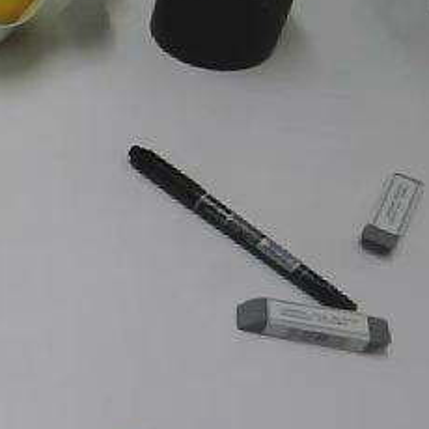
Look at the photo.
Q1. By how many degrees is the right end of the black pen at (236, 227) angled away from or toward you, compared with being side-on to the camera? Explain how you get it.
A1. Ends: right (352, 312); left (130, 149)
Axis, left to right (right, down, forward): (0.75, 0.60, -0.29)
Result: toward me by 16°

